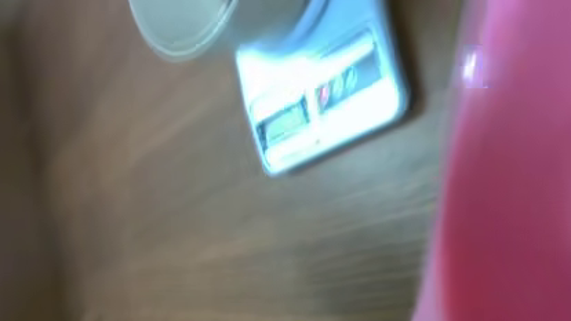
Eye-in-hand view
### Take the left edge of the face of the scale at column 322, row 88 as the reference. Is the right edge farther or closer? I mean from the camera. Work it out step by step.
Normal (right, down, forward): [-0.75, 0.10, -0.66]
Result: closer

